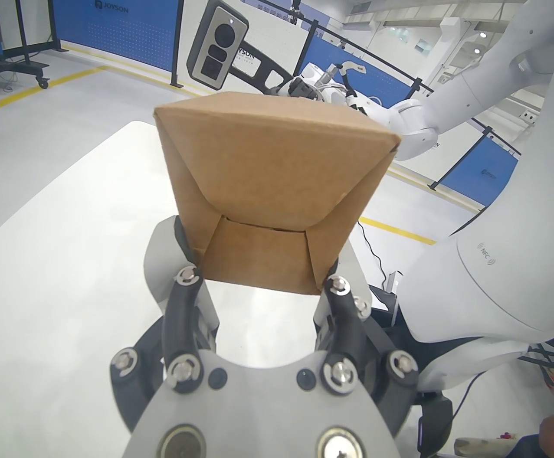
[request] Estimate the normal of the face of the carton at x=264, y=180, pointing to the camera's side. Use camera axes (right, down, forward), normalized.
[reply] x=-0.06, y=0.62, z=-0.78
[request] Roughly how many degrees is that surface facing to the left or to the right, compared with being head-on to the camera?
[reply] 7 degrees left.
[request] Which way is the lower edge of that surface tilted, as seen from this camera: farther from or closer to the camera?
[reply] Farther.
